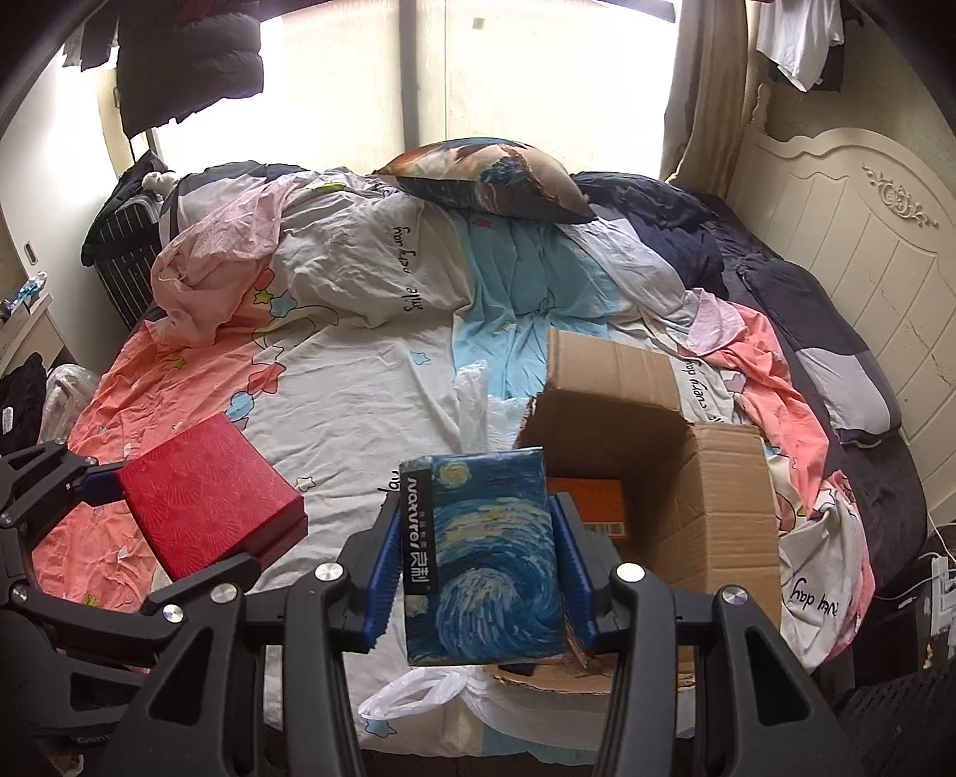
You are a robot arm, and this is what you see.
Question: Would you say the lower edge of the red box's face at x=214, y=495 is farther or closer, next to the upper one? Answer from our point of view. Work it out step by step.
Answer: Normal (right, down, forward): [0.33, -0.77, -0.55]
Result: closer

